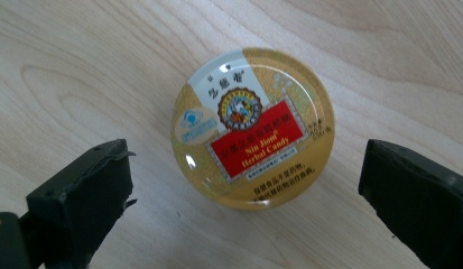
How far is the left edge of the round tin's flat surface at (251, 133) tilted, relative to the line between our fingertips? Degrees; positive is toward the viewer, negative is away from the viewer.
2
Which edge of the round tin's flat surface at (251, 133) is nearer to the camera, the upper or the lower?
the upper edge
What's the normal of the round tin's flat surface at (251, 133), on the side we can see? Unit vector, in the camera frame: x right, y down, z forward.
(0.07, 0.17, -0.98)
